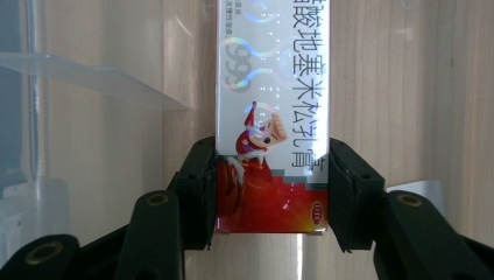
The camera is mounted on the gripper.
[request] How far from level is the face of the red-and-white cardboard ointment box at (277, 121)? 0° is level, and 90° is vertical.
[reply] 4°
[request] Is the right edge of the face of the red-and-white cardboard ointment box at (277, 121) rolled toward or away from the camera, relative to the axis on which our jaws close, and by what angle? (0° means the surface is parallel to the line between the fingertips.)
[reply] toward the camera by 3°
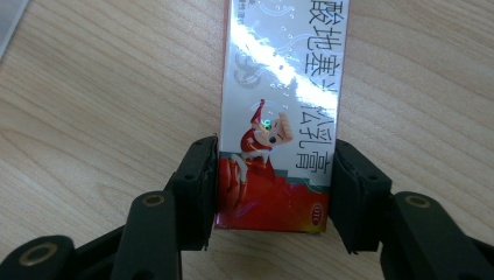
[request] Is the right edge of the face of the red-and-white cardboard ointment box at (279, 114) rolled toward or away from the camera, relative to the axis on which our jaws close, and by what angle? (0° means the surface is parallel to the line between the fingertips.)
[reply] toward the camera by 4°
